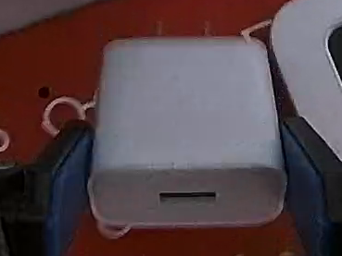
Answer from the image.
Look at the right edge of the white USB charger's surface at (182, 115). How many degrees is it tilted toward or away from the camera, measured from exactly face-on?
toward the camera by 2°
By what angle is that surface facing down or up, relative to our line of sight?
up by 36°
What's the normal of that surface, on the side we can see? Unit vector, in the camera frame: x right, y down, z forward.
x=-0.04, y=-0.58, z=-0.82
